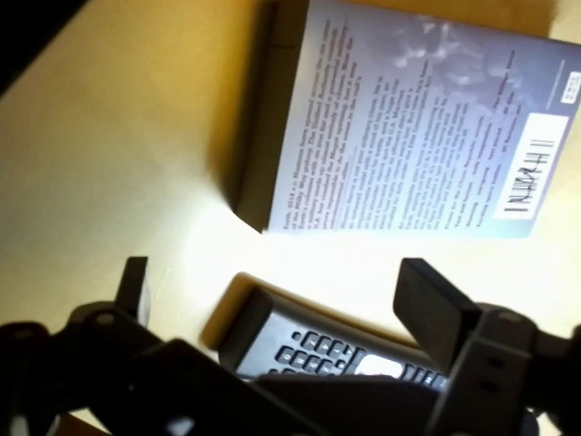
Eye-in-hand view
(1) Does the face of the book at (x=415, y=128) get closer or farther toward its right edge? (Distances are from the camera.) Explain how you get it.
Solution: Normal (right, down, forward): x=0.49, y=0.31, z=-0.82
Result: farther
